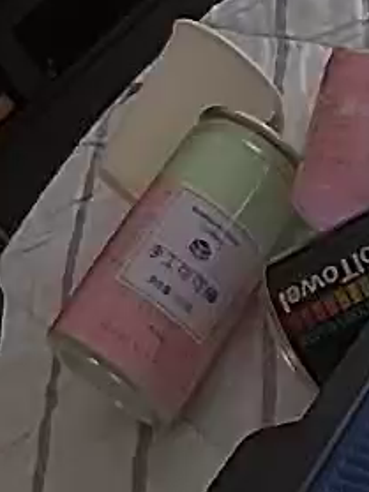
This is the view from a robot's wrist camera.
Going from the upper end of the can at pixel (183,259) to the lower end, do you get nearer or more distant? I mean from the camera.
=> nearer
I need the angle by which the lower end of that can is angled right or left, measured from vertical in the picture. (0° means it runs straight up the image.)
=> left by 28 degrees
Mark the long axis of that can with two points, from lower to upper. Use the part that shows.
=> (111,401) and (262,120)
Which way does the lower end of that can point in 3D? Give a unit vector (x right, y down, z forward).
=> x=-0.48, y=0.81, z=-0.33
